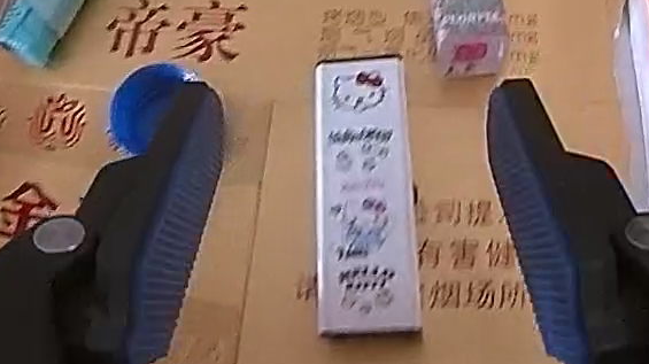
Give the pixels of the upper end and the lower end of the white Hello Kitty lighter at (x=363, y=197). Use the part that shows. (x=356, y=58) and (x=371, y=334)
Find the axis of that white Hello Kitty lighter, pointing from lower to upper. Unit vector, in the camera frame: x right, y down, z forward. [-0.02, -0.95, 0.32]
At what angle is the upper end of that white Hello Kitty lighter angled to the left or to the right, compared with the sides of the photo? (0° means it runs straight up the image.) To the left by 3 degrees.
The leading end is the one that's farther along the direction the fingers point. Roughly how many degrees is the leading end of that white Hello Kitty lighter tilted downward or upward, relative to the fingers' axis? Upward by 35 degrees.
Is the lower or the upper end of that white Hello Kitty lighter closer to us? The lower end.
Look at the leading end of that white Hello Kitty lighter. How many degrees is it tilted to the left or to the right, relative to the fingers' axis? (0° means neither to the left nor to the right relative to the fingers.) To the left by 3 degrees.
